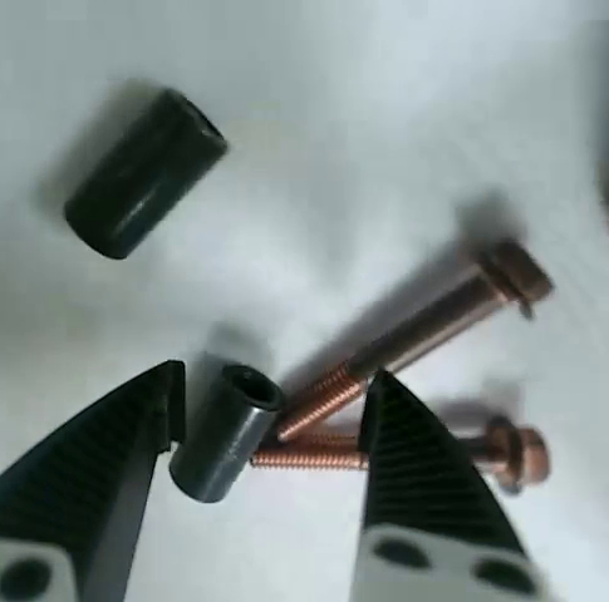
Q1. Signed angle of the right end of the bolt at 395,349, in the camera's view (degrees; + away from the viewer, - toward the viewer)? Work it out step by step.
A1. Ends: right 531,257; left 274,432
Axis, left to right (right, down, forward): [0.75, -0.60, -0.29]
Result: -13

